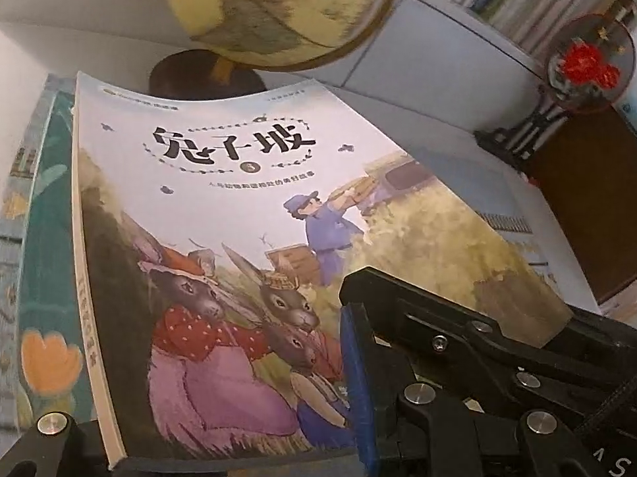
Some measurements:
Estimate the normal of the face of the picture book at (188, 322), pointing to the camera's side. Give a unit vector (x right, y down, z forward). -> (0.58, -0.73, -0.37)
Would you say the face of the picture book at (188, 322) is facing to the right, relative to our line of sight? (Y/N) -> Y
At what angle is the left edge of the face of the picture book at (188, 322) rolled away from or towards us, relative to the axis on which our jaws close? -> Towards by 33 deg.
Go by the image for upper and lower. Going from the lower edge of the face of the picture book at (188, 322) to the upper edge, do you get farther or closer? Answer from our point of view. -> Farther.
